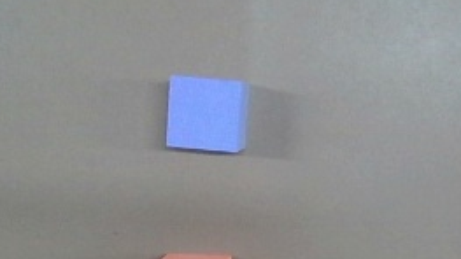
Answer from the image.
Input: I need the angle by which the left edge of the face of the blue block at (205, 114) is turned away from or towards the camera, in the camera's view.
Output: 13° away from the camera
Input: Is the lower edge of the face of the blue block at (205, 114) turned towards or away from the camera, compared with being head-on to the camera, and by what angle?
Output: 4° away from the camera
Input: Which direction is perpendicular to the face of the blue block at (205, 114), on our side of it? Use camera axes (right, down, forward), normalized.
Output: [-0.19, 0.08, -0.98]
